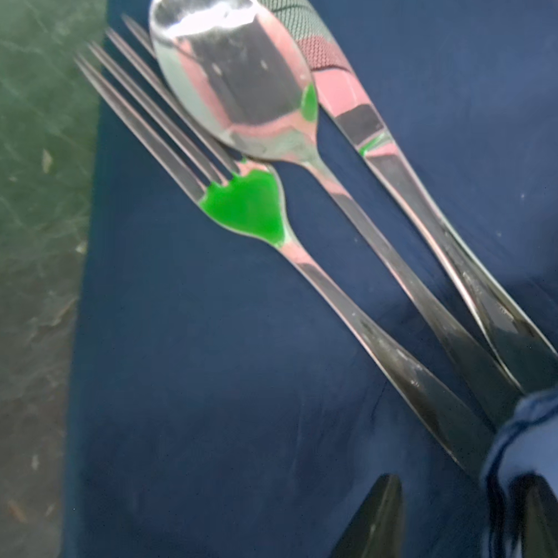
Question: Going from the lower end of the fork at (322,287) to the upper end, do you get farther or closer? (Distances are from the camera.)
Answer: Farther

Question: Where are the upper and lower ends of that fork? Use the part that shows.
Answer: (85,43) and (491,459)

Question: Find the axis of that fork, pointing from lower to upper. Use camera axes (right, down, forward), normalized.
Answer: x=-0.67, y=-0.70, z=0.25

